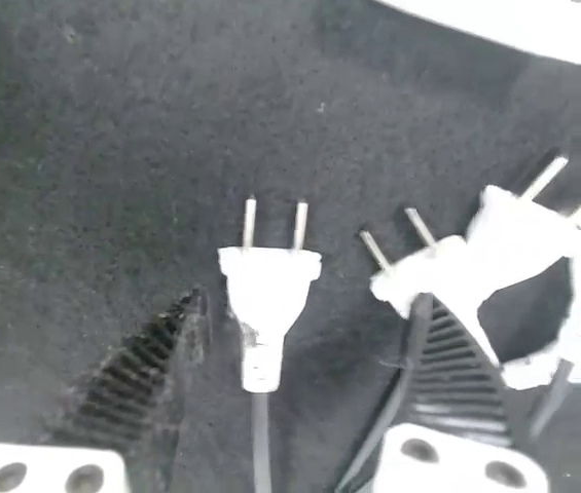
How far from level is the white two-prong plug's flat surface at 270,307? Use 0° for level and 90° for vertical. 11°
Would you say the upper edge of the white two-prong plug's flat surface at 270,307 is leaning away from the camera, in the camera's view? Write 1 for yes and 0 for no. 0
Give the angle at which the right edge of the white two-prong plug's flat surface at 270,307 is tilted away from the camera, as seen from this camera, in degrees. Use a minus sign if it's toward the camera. 6
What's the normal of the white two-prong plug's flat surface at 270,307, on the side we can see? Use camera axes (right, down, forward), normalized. (0.13, 0.34, -0.93)
